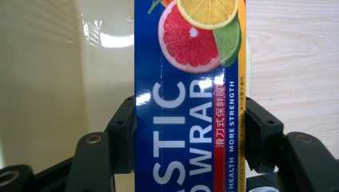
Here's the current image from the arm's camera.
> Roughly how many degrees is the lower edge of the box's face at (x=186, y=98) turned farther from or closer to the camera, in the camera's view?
1° farther from the camera
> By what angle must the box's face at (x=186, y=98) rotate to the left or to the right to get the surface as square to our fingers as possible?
turn it 2° to the left
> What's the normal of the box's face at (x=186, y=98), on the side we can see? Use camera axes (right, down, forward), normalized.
[0.03, 0.01, -1.00]
